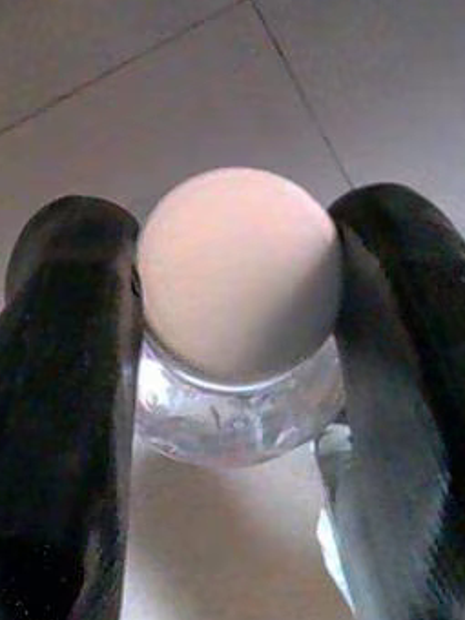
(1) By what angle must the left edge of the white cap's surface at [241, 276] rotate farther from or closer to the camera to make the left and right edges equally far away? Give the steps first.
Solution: Normal (right, down, forward): [0.08, -0.20, -0.98]
Result: Turn it 6° farther from the camera.
